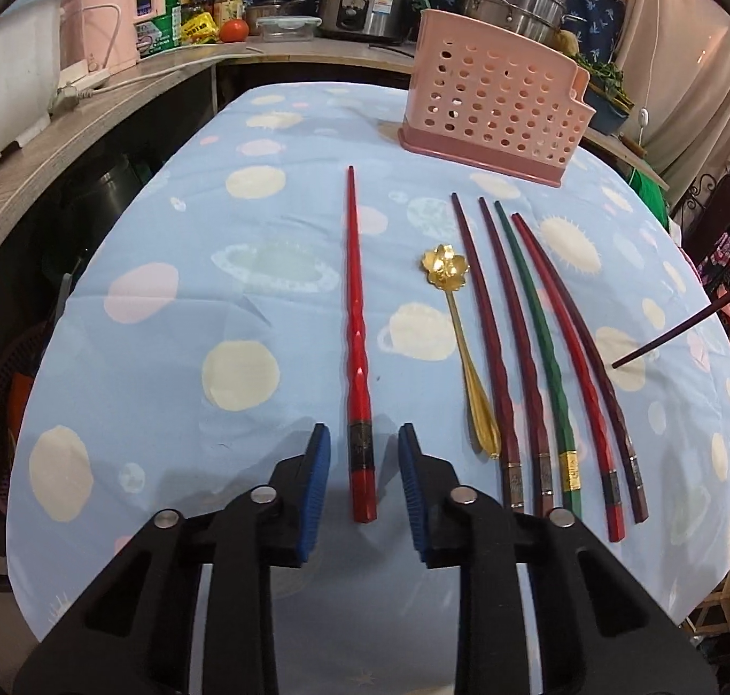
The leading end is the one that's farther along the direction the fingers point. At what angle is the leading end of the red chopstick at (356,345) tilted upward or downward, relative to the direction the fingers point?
44° upward
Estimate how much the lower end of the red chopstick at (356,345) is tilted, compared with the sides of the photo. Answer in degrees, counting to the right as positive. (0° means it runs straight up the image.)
2
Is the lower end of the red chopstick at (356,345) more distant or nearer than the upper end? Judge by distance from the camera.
nearer
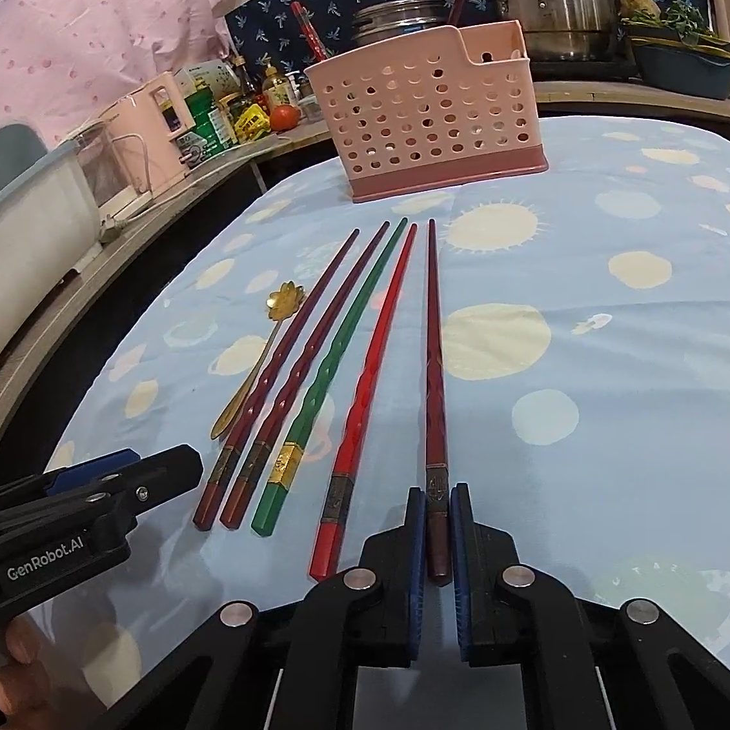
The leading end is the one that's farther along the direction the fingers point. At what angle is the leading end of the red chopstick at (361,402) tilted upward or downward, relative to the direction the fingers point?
36° upward
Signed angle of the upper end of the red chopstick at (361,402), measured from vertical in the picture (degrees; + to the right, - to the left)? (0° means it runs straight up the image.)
15
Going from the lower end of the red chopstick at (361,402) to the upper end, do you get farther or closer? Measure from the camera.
farther
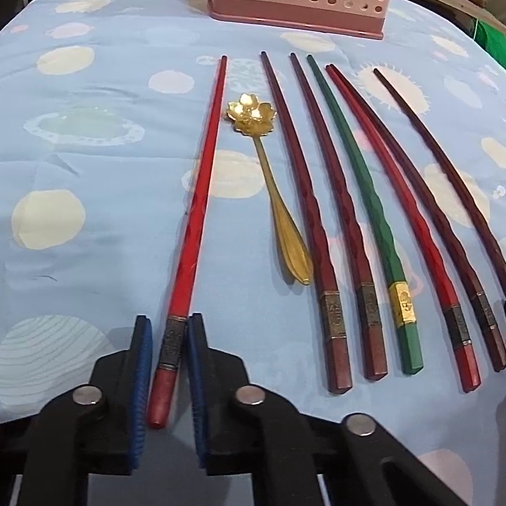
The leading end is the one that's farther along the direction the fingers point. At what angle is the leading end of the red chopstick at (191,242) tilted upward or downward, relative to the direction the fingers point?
39° upward
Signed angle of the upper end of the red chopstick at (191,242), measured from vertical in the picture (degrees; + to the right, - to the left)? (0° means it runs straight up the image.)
11
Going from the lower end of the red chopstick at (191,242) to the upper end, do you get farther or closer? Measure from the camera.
farther
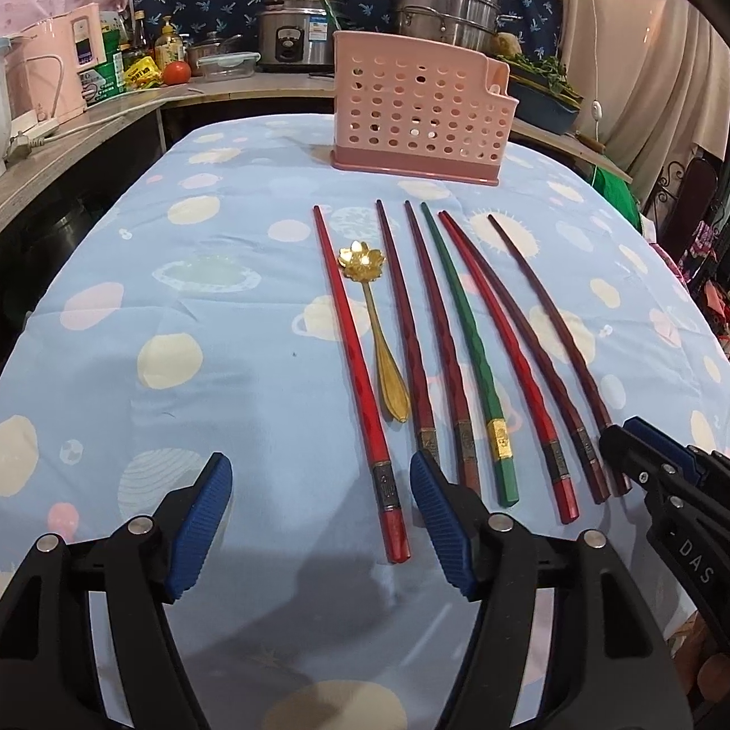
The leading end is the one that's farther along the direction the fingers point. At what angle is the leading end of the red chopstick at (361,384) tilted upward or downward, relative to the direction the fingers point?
39° upward
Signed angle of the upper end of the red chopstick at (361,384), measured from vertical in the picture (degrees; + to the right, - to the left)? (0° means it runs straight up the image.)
-14
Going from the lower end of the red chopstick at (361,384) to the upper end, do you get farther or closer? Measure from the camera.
farther
